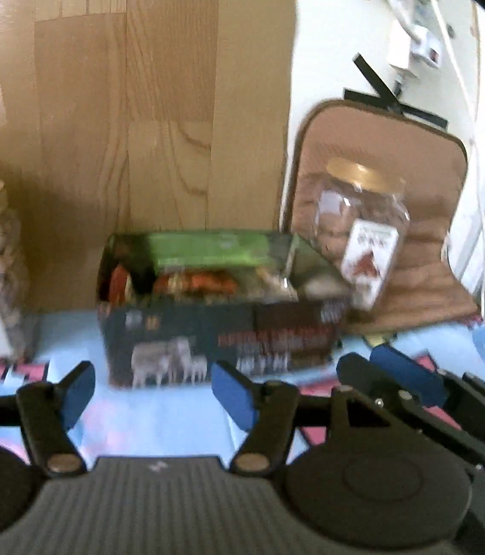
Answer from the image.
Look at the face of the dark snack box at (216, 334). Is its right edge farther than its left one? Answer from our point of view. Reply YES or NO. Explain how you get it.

Normal (right, down, forward): x=0.30, y=0.48, z=-0.83
Result: YES

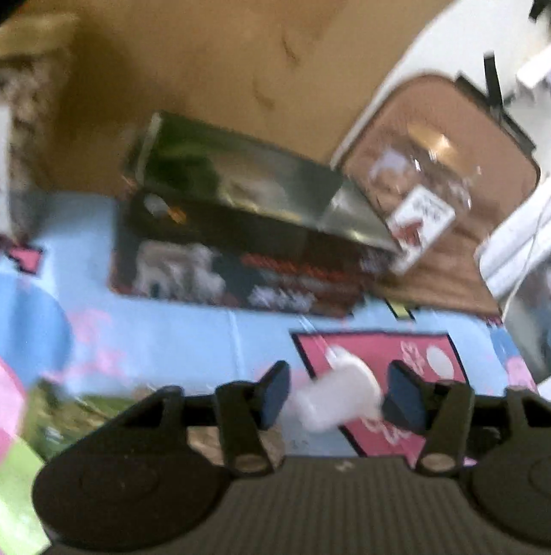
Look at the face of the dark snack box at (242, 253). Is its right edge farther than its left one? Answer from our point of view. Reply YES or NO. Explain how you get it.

Normal (right, down, forward): x=0.21, y=0.69, z=-0.69
Result: YES

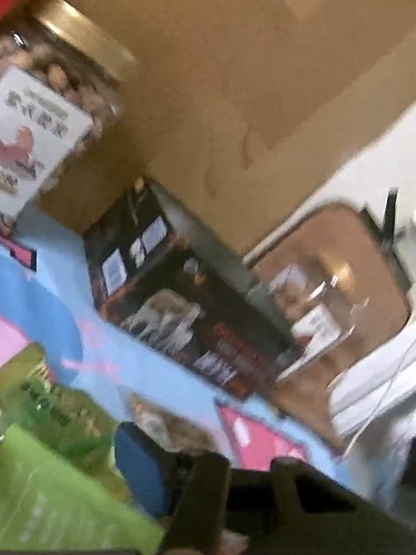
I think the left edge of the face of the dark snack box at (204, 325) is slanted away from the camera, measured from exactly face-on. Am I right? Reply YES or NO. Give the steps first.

Normal (right, down, forward): x=0.32, y=0.56, z=-0.76
Result: NO

